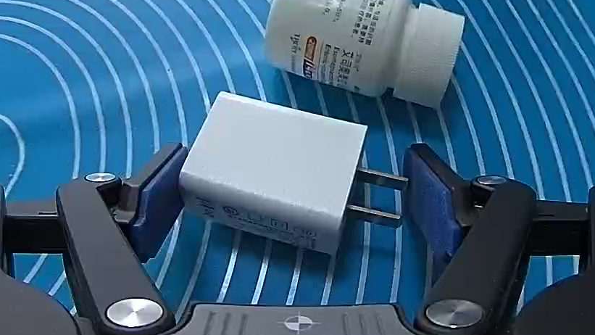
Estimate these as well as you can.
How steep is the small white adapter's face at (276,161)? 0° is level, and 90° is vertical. 3 deg.
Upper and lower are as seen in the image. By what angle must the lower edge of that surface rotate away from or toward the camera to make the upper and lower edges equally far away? Turn it 26 deg away from the camera.
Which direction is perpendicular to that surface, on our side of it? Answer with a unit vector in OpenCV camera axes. [0.02, -0.43, -0.90]
